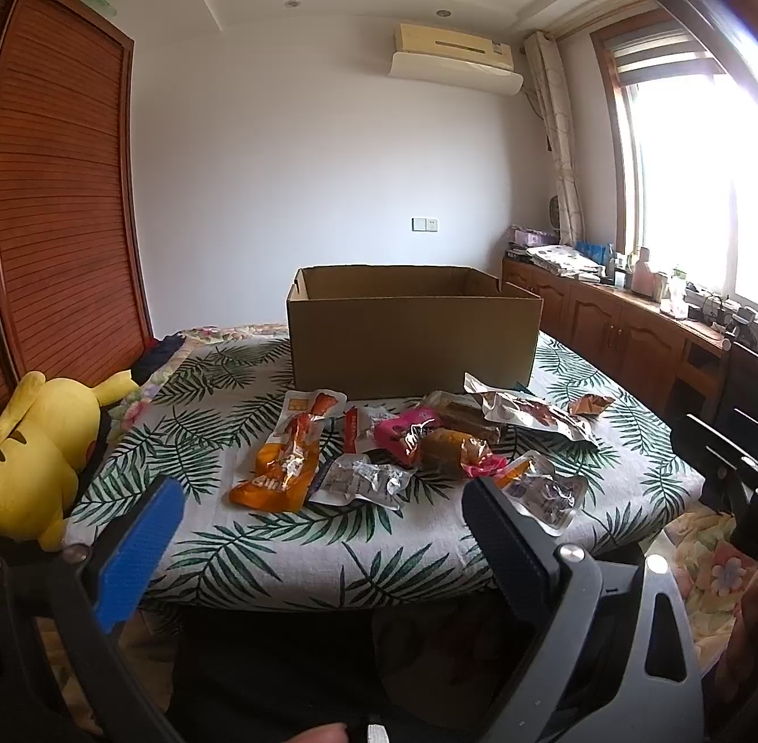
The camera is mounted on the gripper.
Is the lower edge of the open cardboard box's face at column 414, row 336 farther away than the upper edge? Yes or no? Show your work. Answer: Normal (right, down, forward): x=0.16, y=0.46, z=-0.87
Result: yes
